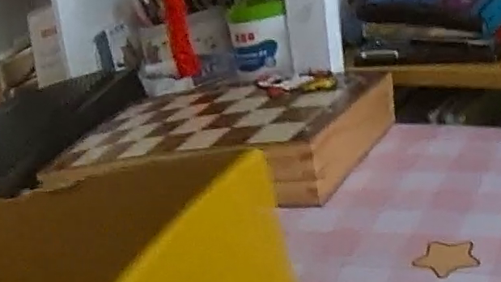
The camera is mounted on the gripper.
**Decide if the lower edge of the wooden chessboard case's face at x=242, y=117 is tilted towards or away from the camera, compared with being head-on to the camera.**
Towards.

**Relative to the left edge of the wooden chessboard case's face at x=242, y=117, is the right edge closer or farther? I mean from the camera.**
Closer.

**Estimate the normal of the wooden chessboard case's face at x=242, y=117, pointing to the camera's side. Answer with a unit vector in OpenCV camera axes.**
[-0.24, -0.91, -0.33]

